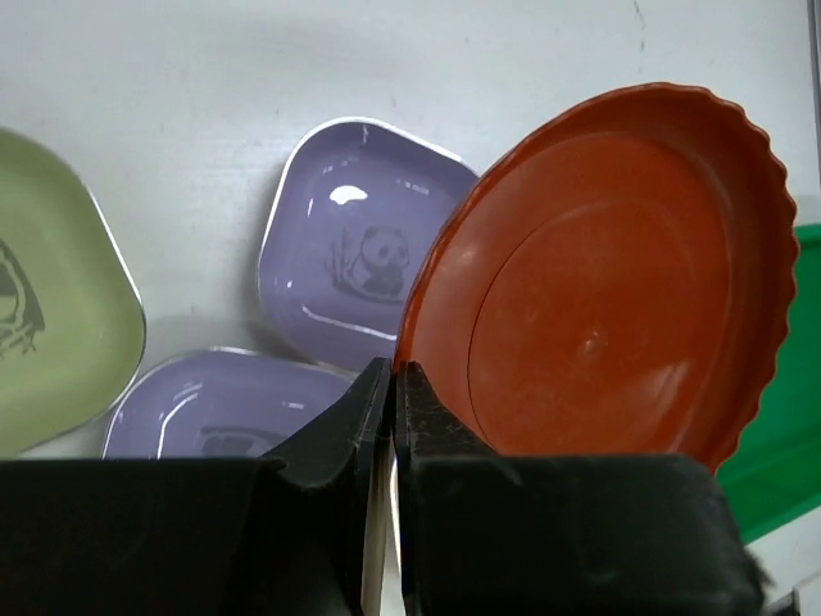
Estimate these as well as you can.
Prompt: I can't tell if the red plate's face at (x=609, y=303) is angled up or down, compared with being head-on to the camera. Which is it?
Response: down

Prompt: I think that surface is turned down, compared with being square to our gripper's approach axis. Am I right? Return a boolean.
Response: false

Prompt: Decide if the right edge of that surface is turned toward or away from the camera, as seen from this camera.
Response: away from the camera

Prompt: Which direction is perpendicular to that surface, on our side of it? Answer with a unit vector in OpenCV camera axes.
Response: (0.34, 0.26, -0.91)

